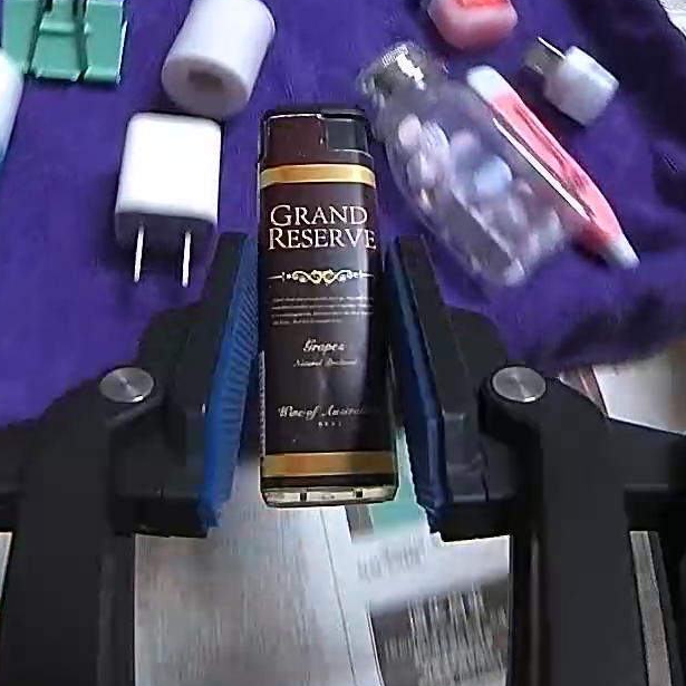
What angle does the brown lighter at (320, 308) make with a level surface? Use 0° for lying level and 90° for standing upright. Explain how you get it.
Ends: upper (309, 108); lower (331, 506)
Axis, lower to upper (right, down, forward): [-0.06, -0.98, 0.20]
Up: [0.23, -0.31, -0.92]
Result: 6 degrees
